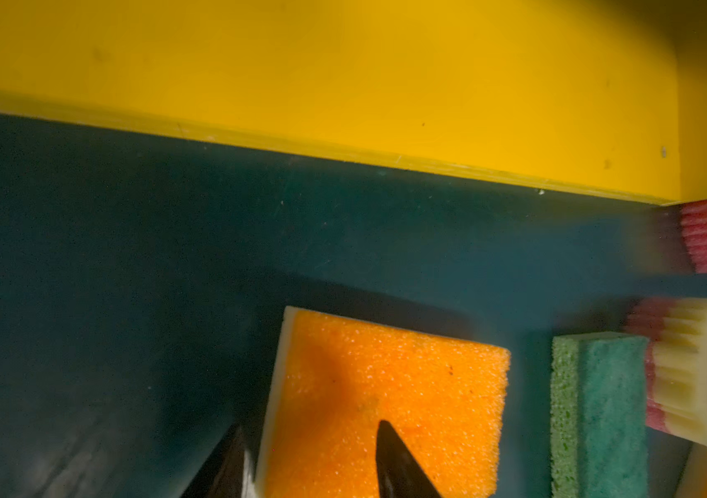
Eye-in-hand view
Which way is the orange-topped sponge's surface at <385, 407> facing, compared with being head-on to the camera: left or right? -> right
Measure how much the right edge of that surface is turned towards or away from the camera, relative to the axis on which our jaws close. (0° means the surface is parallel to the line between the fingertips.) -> away by 16°
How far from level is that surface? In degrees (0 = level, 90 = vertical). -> 5°
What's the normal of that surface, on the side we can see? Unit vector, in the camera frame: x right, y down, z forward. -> x=0.44, y=-0.06, z=-0.90
